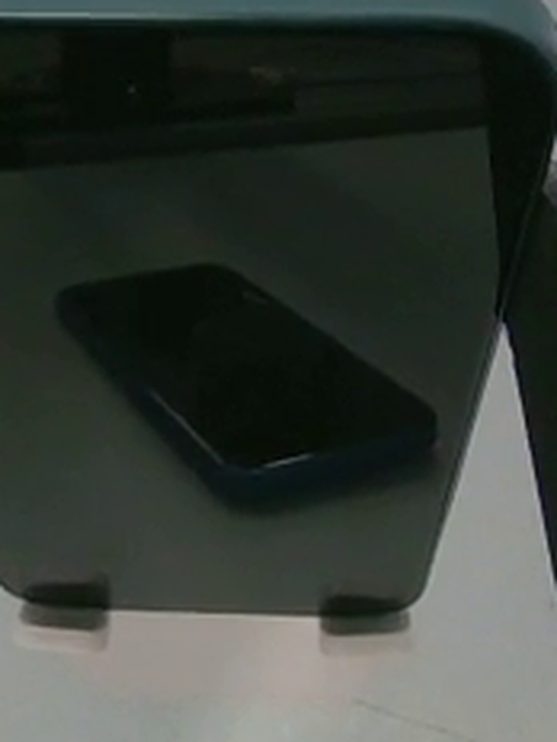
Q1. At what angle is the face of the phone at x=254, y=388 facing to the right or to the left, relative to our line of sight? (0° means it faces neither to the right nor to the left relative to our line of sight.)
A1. 2 deg right

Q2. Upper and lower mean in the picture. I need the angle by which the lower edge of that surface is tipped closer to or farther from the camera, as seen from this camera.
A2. 61 deg farther

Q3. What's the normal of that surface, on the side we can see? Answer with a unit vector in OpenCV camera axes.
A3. [0.03, 0.86, -0.50]

